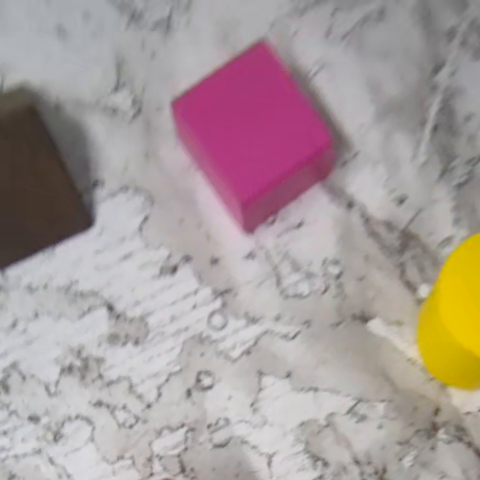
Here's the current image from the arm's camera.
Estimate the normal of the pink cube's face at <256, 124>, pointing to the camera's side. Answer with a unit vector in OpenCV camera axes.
x=-0.05, y=-0.43, z=-0.90

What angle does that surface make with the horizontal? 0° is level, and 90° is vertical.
0 deg

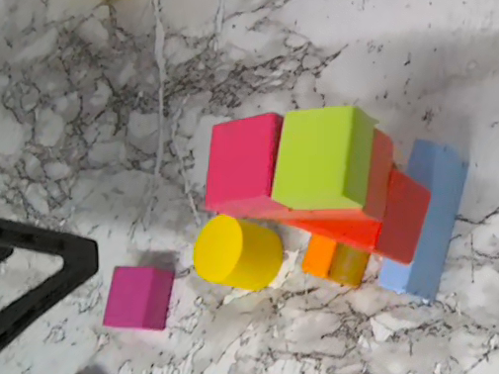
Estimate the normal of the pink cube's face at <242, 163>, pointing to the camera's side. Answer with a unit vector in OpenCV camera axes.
x=-0.68, y=-0.27, z=-0.68

